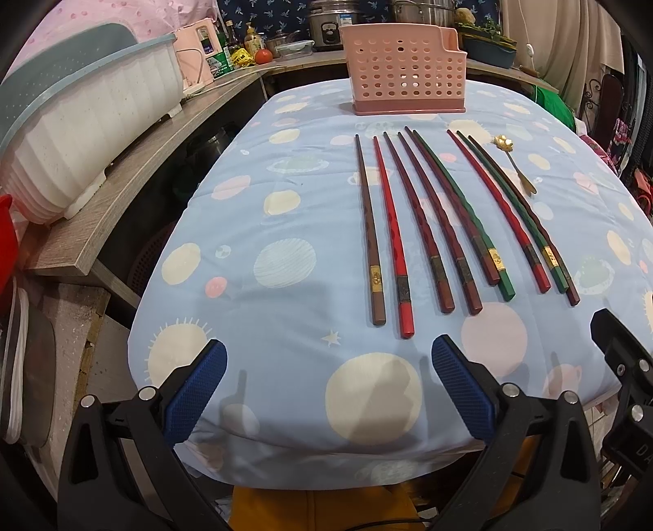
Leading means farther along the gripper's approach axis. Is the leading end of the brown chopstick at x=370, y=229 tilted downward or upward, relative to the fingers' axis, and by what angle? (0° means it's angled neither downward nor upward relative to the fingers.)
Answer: upward by 39 degrees
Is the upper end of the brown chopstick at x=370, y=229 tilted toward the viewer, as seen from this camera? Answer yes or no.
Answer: no
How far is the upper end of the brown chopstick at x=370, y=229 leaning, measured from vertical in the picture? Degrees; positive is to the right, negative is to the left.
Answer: -7
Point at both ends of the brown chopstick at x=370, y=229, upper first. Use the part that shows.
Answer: x=356, y=134 and x=379, y=325
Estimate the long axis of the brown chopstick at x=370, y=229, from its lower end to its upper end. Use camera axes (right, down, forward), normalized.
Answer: [0.03, -0.81, 0.59]
